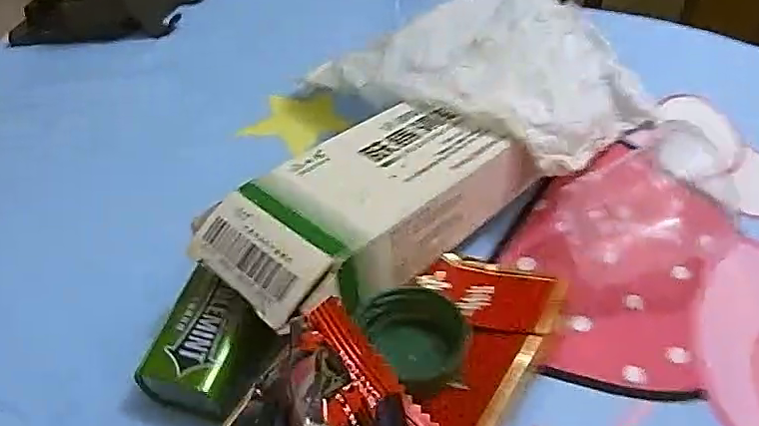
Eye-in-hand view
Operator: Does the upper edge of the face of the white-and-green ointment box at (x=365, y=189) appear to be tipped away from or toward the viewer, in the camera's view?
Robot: away
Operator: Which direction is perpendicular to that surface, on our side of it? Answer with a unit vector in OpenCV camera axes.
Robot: [0.02, -0.76, -0.65]
